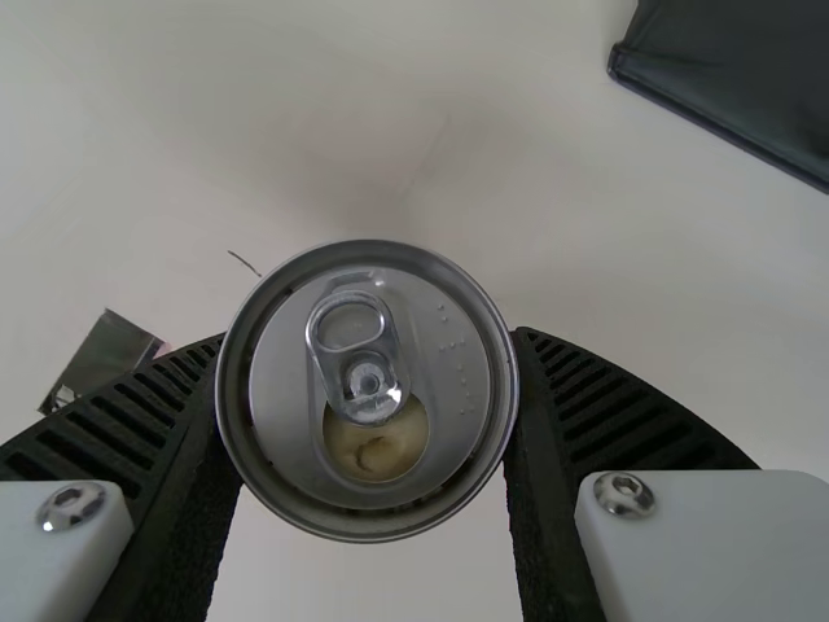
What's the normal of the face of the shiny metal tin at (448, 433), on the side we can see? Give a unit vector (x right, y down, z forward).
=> (0.06, -0.18, -0.98)
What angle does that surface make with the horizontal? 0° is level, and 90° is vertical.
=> 4 degrees.
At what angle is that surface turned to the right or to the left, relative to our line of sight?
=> 7 degrees right.
